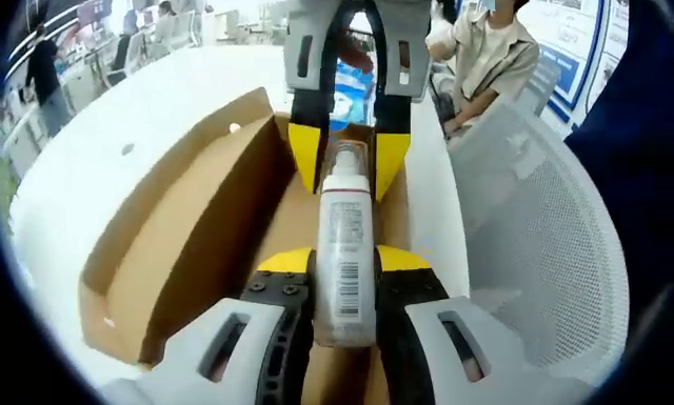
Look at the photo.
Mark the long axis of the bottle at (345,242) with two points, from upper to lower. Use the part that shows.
(350,135) and (339,347)
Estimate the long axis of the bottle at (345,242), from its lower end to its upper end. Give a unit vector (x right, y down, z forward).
(0.07, -0.82, 0.57)
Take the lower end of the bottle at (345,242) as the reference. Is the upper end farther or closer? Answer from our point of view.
farther
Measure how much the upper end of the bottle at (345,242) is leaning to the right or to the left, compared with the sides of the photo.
to the right by 3°
